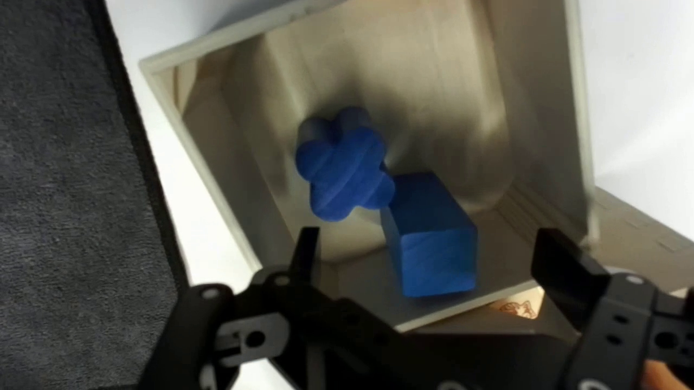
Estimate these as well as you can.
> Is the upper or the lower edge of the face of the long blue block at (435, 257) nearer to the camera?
Upper
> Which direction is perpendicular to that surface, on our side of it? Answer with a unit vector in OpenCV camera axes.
(0.05, 0.38, -0.92)
